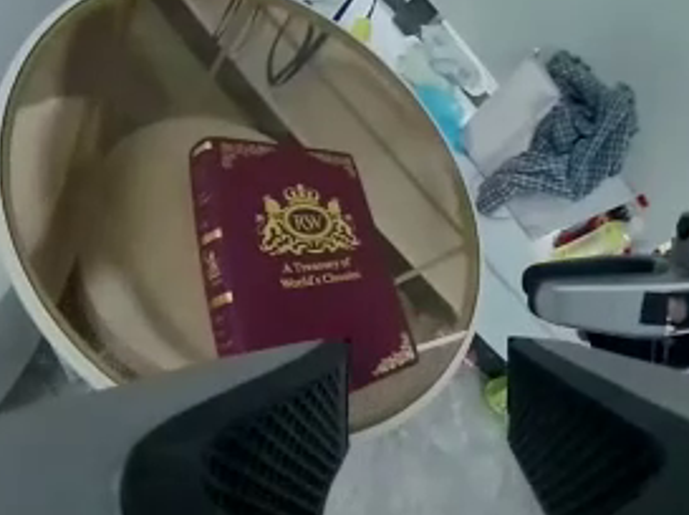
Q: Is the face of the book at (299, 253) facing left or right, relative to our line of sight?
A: right
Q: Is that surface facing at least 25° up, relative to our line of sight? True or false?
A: false
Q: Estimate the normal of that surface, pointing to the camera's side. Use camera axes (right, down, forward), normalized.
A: (0.48, -0.26, -0.84)
